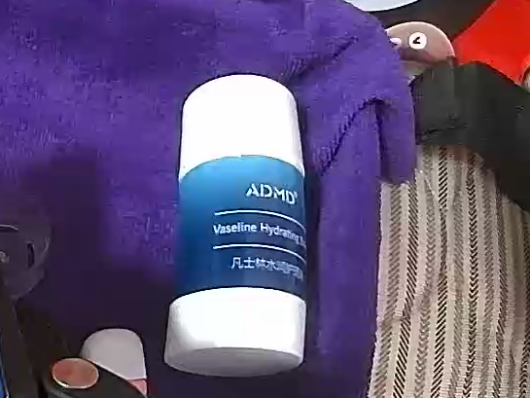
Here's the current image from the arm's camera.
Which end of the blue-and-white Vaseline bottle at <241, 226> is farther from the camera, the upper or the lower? The upper end.
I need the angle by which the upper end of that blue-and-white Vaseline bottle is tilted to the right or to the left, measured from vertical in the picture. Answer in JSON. {"direction": "right", "degrees": 1}
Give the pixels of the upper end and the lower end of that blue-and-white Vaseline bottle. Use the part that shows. <238, 74> and <231, 377>
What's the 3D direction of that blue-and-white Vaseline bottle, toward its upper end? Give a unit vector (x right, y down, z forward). (-0.03, -0.90, 0.44)
